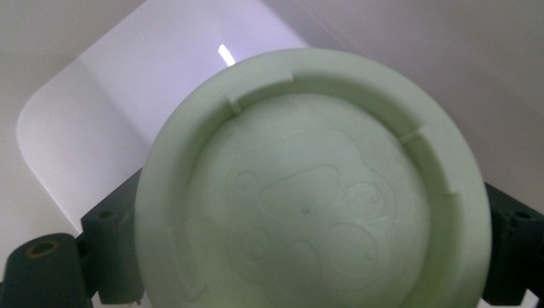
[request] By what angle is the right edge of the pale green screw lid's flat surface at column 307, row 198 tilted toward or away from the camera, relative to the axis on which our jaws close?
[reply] Toward the camera by 1 degree.
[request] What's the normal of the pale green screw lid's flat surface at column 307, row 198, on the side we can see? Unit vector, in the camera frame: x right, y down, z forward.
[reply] (-0.02, -0.21, -0.98)
